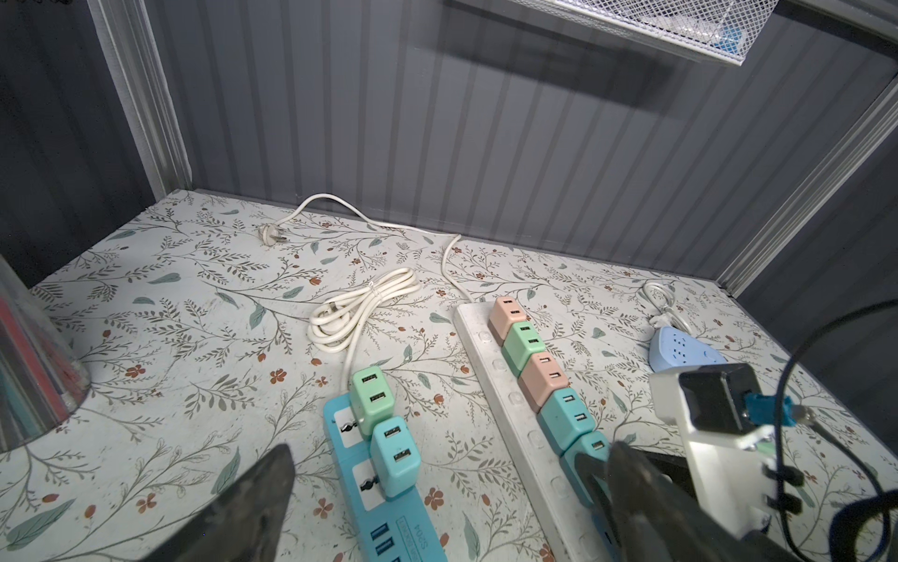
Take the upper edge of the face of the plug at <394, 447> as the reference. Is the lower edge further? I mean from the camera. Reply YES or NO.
NO
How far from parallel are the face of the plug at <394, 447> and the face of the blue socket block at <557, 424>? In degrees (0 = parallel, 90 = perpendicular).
87 degrees.
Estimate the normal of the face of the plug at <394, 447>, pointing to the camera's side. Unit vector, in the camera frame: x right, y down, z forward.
[0.18, -0.76, -0.62]
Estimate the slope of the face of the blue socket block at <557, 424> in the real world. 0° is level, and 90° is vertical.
89 degrees.
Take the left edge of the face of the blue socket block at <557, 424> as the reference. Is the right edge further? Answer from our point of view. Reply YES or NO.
NO
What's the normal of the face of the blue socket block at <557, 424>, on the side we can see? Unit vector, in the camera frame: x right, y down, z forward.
[-0.91, 0.05, -0.41]
